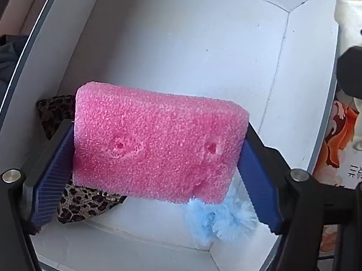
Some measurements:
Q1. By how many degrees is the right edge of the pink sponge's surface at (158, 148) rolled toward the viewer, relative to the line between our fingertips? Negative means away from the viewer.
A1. 2

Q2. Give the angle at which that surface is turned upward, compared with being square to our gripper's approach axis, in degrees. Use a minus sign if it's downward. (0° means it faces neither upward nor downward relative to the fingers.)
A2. 12

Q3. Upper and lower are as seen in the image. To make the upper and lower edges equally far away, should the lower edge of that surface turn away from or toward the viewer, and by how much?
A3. Turn it 23° toward the viewer

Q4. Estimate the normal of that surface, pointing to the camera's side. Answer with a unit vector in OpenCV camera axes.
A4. (0.08, 0.35, -0.93)

